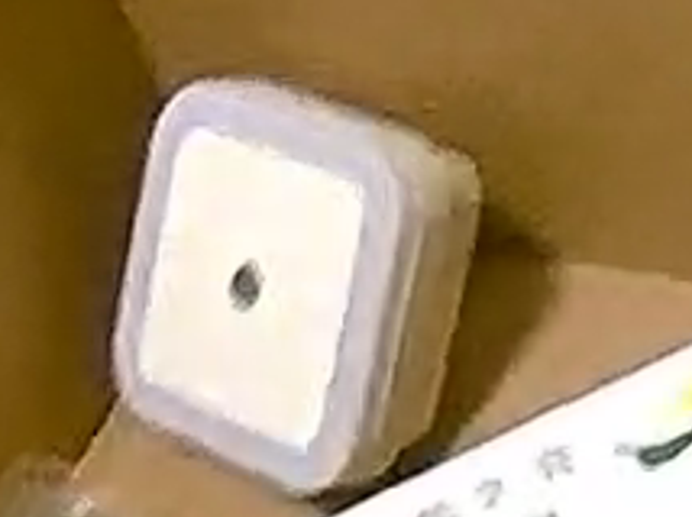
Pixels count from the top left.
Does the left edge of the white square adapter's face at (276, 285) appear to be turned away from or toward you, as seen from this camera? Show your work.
Normal (right, down, forward): [-0.65, 0.02, -0.76]
Result: Away from me

